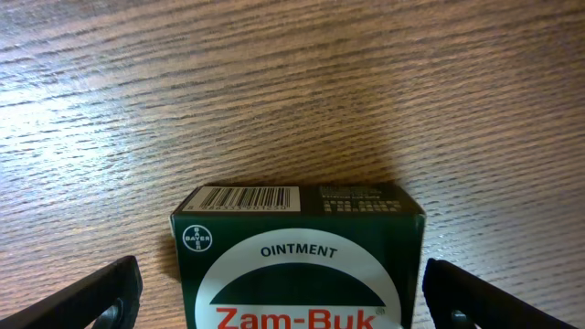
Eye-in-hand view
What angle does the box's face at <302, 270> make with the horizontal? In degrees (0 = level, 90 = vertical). 1°.
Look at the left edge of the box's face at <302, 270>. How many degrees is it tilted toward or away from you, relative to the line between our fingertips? Away by 1°.
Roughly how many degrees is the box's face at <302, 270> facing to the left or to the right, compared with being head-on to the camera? Right by 1°.
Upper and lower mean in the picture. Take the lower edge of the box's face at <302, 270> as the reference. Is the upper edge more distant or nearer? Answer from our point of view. Nearer.
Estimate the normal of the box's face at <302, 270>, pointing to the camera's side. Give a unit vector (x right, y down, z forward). x=-0.01, y=0.22, z=-0.97
